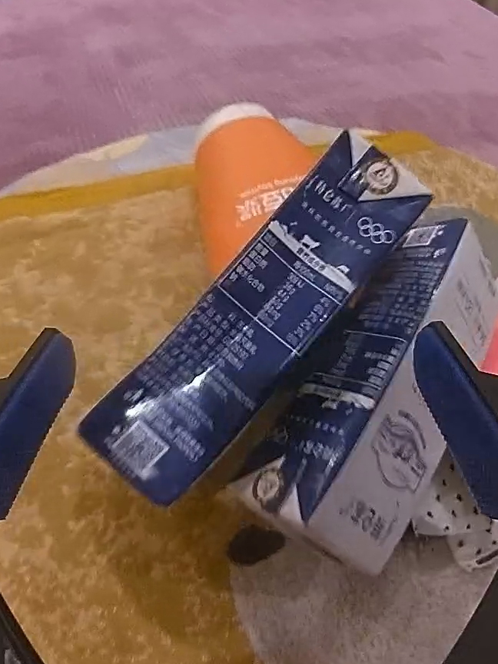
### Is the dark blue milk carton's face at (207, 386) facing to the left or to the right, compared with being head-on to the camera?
to the left

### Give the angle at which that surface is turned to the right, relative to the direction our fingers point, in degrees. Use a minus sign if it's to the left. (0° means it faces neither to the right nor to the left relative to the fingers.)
-8

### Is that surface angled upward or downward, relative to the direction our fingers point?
upward

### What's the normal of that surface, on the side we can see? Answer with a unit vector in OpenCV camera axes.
(-0.08, -0.14, -0.99)

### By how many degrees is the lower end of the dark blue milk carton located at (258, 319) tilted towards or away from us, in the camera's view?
towards us by 4°

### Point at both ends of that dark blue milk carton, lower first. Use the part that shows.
(119, 473) and (389, 156)

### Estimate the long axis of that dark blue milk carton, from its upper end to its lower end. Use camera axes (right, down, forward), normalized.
(-0.65, 0.76, -0.02)

